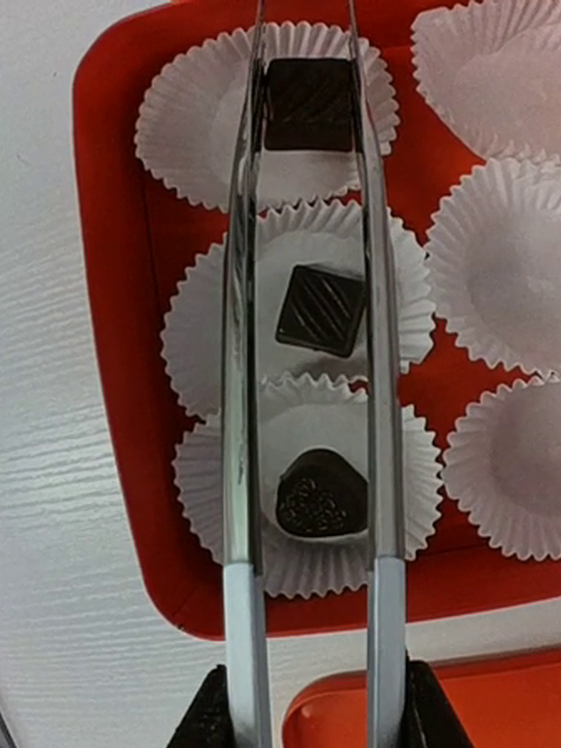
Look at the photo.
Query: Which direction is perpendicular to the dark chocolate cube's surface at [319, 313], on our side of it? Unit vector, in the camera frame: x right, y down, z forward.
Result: x=-0.10, y=0.15, z=-0.98
